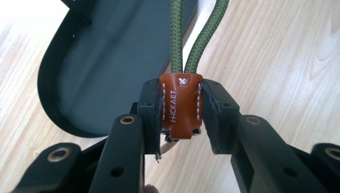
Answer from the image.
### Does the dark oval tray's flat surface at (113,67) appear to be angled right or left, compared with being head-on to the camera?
left

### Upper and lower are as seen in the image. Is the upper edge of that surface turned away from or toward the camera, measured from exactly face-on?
away

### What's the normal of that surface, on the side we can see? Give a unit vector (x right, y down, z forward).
[-0.07, -0.08, -0.99]

